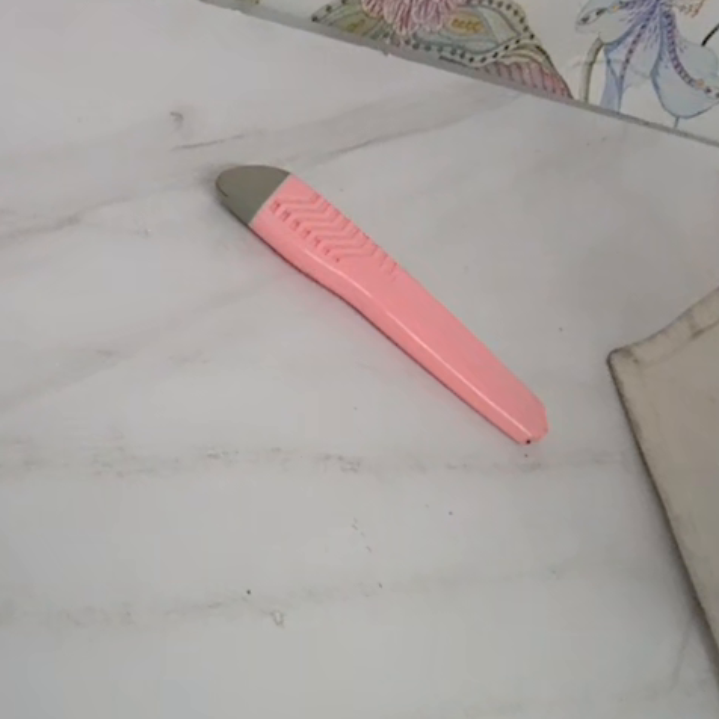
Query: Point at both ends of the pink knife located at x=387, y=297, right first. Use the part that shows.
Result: x=545, y=432 and x=229, y=162
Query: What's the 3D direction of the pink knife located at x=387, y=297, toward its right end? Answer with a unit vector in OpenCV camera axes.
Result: (0.78, 0.61, 0.16)
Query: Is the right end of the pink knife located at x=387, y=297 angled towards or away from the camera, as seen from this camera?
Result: Away from the camera.
